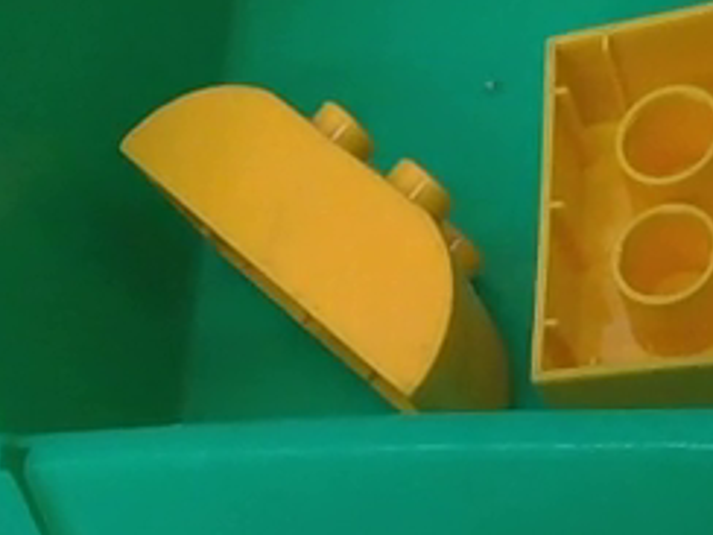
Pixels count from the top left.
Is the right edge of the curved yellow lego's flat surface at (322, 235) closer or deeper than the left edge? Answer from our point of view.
Closer
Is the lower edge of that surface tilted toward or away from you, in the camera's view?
Toward me
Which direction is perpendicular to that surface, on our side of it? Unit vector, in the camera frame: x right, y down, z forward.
x=-0.38, y=-0.43, z=-0.82
